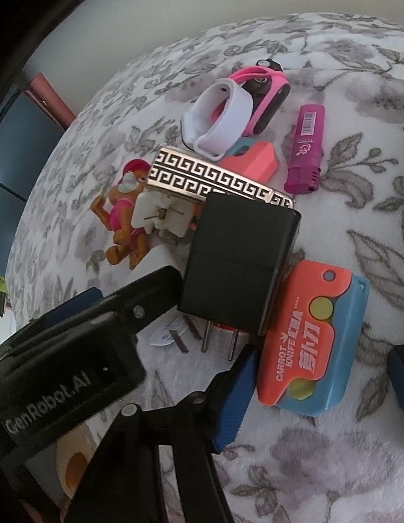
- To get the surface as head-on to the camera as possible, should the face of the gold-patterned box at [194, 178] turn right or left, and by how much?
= turn it left by 1 degree
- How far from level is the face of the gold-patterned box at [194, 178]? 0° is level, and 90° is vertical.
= 46 degrees
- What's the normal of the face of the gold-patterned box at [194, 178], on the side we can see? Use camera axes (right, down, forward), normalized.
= [0.06, 0.17, -0.98]
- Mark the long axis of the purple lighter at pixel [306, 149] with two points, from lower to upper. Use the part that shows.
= [300, 195] and [312, 103]
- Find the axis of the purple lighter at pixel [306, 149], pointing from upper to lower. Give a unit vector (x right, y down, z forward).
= [-0.16, 0.96, -0.22]
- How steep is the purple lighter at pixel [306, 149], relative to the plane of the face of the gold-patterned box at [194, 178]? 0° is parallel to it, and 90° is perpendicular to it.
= 22 degrees
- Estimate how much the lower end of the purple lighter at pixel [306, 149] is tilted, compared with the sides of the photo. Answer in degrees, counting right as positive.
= -7
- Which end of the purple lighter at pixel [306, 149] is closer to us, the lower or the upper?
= the lower end
